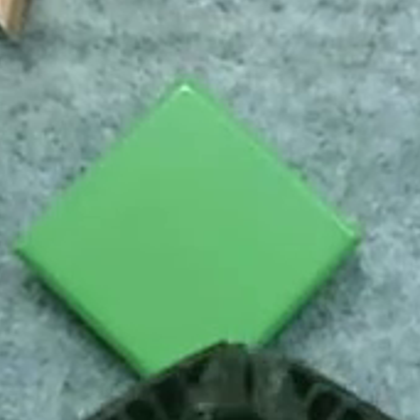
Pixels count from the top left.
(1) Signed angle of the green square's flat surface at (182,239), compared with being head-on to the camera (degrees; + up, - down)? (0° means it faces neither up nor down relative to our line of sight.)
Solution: 7
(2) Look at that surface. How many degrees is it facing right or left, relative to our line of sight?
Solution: 5 degrees left.
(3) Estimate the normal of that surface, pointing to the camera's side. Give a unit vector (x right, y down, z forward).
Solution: [-0.06, -0.14, -0.99]
